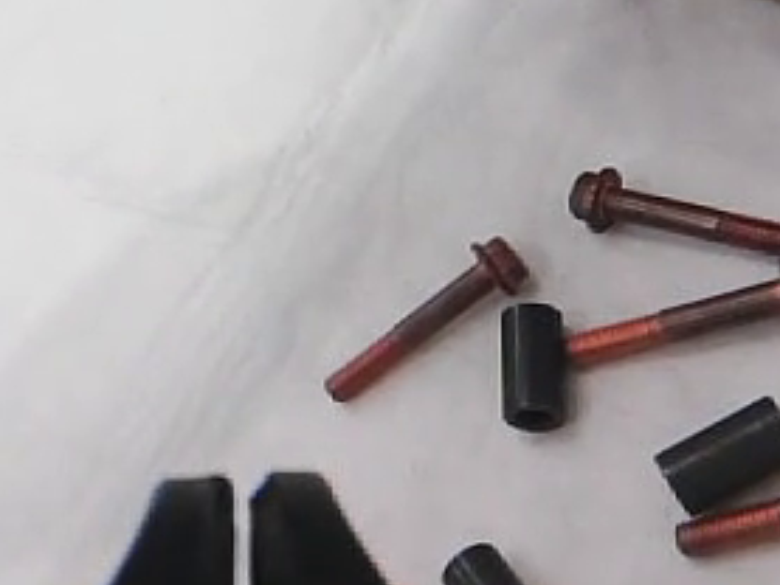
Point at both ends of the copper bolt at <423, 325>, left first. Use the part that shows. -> <331, 396> and <516, 253>
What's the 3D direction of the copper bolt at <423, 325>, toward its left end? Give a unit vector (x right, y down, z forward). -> x=-0.77, y=0.61, z=0.21
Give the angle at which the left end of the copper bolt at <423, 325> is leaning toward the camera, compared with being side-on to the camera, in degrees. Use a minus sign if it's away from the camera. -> -12
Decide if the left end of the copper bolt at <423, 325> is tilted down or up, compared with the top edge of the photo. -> Down
